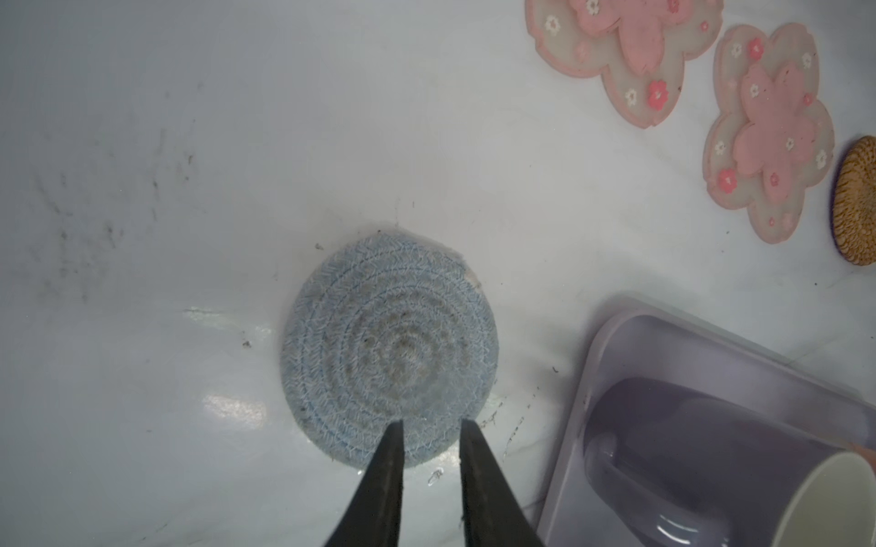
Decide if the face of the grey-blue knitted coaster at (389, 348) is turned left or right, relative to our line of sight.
right
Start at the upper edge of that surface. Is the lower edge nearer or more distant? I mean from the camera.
more distant
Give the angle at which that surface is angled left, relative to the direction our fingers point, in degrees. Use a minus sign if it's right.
-19
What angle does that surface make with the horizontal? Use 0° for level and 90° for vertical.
0 deg
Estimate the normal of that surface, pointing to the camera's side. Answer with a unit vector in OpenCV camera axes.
x=0.32, y=0.09, z=-0.94
